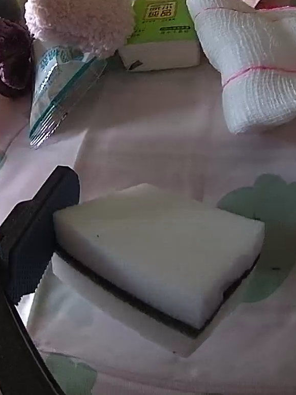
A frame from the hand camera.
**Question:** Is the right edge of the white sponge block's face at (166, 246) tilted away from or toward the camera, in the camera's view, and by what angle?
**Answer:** 7 deg away from the camera

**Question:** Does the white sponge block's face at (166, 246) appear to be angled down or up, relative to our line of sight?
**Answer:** up

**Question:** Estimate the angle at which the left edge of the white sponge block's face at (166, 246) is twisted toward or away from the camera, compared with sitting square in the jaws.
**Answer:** 7 deg toward the camera

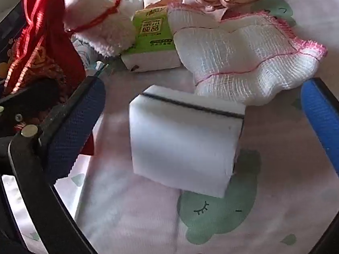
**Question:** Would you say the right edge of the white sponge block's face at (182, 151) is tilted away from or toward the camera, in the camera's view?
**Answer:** toward the camera

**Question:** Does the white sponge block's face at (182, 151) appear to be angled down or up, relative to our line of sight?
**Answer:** down

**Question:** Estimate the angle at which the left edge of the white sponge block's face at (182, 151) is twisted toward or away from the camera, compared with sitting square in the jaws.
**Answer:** 13 deg away from the camera

